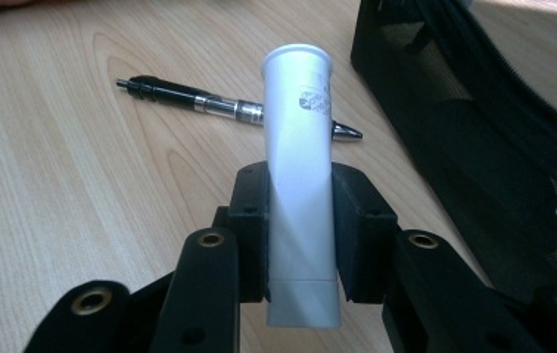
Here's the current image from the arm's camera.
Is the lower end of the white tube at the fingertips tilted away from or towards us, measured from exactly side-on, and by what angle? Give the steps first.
Ends: lower (305, 326); upper (292, 44)
Axis, upper to lower (right, down, forward): [0.03, 0.96, -0.29]
Result: 18 degrees towards.

